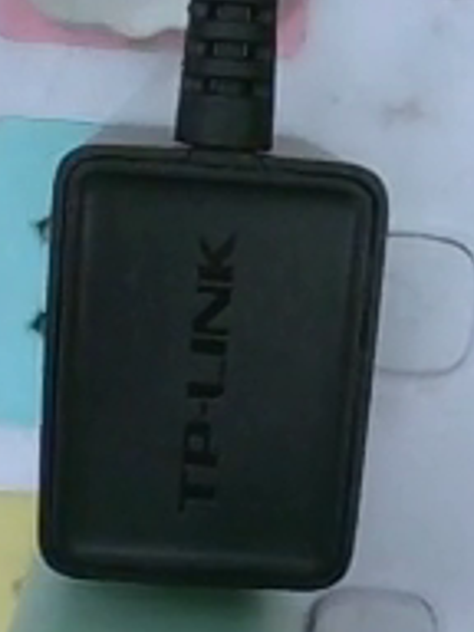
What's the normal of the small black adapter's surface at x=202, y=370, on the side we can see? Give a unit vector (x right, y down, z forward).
x=0.02, y=0.12, z=-0.99
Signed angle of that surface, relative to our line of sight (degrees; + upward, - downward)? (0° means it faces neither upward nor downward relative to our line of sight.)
-9
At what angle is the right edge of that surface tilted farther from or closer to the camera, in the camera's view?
0°
